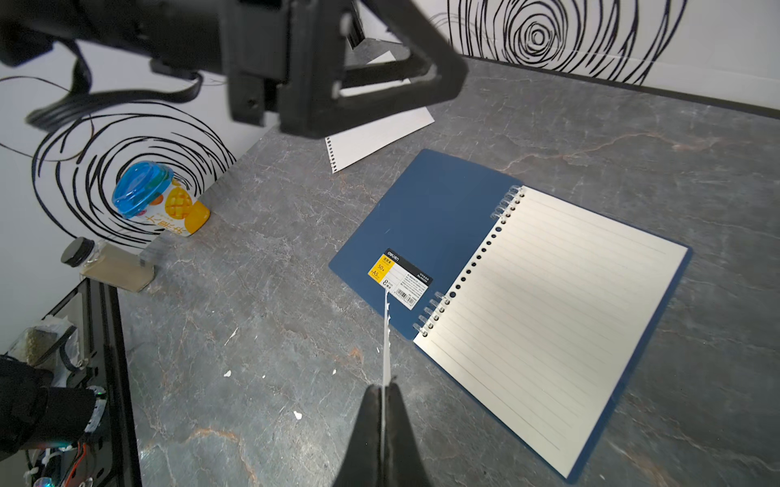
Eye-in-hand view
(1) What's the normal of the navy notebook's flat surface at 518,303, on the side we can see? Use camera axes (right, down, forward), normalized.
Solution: x=-0.31, y=-0.48, z=-0.82
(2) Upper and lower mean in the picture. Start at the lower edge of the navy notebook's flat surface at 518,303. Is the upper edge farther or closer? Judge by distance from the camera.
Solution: farther
